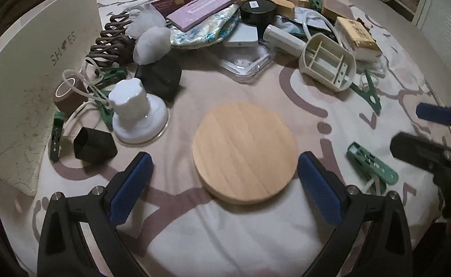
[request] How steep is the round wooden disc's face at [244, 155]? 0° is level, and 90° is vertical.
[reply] 2 degrees
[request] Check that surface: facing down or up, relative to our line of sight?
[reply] up
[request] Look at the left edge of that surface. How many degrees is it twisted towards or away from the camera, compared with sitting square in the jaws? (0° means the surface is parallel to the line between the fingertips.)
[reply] away by 1 degree
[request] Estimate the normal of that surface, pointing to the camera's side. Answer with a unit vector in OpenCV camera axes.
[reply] (0.00, -0.47, -0.88)
